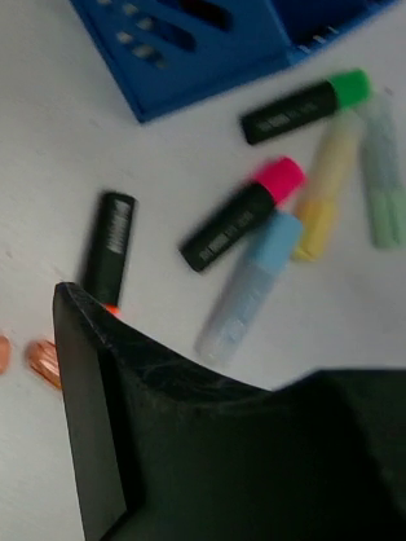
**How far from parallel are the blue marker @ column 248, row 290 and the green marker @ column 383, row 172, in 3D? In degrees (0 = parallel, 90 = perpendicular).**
36°

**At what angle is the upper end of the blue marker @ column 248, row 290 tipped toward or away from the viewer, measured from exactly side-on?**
10° away from the viewer

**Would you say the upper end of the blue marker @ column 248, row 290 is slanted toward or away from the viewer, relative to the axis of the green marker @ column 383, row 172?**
away from the viewer

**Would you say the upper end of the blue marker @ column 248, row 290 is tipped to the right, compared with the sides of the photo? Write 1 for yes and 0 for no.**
1

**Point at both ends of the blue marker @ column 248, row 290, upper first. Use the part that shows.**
column 290, row 215 and column 207, row 362

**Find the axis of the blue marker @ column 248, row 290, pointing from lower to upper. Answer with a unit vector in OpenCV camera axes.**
x=0.46, y=-0.87, z=0.17

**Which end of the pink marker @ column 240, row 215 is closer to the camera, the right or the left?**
the left end

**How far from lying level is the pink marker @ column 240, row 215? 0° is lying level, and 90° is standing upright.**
2°

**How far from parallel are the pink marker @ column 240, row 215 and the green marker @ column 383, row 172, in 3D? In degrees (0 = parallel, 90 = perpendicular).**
57°

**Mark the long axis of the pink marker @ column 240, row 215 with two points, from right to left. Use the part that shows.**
column 296, row 163 and column 188, row 263

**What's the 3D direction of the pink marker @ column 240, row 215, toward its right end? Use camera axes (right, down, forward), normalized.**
x=0.65, y=-0.65, z=0.41

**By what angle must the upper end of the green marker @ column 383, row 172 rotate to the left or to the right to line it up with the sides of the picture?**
turn it 6° to the right

